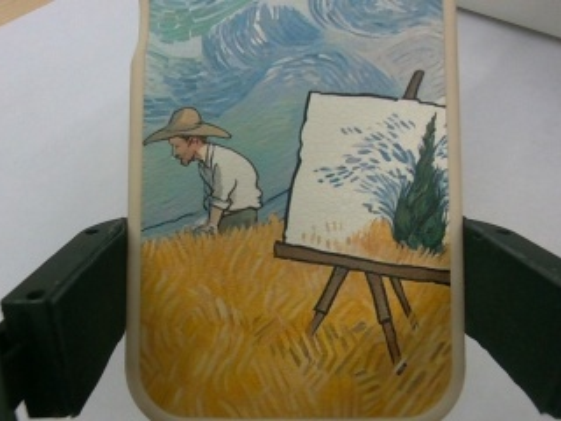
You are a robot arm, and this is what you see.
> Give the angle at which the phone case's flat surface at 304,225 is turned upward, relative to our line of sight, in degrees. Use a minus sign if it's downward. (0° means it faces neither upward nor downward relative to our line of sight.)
2
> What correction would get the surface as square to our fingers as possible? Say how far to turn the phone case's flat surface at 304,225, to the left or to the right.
Turn it 1° right.
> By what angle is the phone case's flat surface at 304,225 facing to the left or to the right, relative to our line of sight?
6° right.
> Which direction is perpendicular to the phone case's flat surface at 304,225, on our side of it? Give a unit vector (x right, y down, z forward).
x=0.04, y=-0.07, z=-1.00
